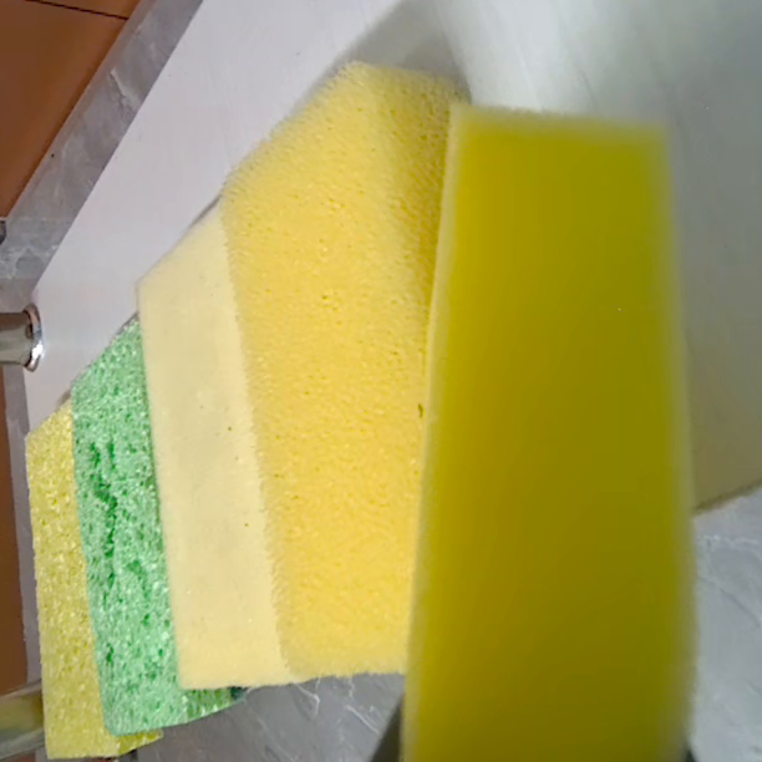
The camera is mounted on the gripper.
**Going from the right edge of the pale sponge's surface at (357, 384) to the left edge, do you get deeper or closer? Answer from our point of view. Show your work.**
Normal (right, down, forward): [-0.83, 0.10, -0.55]
Result: deeper

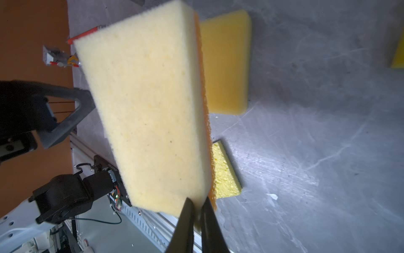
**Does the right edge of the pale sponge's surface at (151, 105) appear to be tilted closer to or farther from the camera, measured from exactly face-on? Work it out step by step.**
Normal (right, down, forward): [-0.33, 0.38, -0.87]
Result: closer

